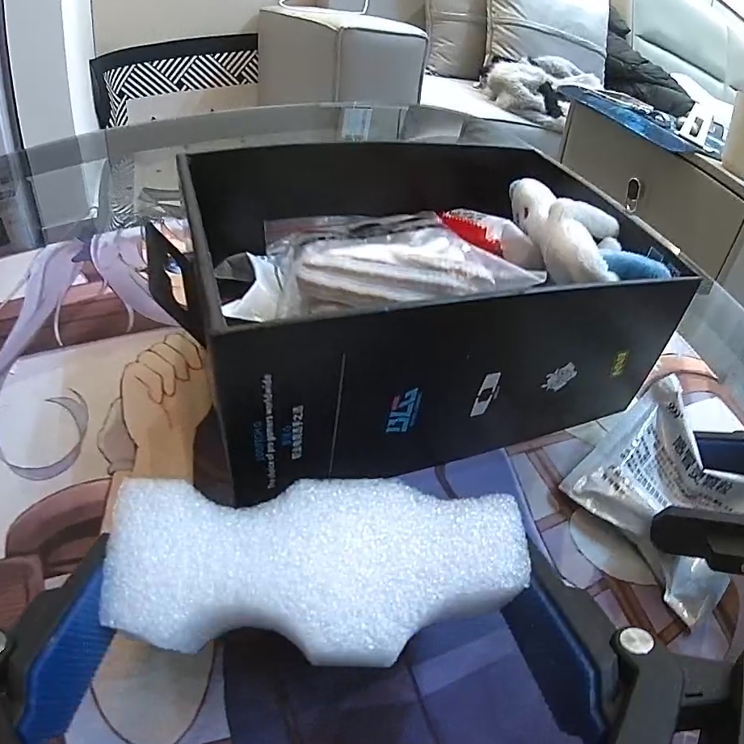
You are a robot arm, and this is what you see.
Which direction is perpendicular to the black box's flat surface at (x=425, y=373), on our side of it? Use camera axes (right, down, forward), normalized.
x=0.36, y=0.67, z=-0.65

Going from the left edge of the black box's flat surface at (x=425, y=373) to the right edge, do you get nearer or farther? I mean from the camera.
Farther.

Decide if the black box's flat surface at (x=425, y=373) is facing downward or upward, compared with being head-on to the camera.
Downward.

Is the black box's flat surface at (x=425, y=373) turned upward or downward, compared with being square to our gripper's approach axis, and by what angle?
Downward by 32 degrees.

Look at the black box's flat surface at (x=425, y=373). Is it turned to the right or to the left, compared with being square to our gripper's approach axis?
To the right.

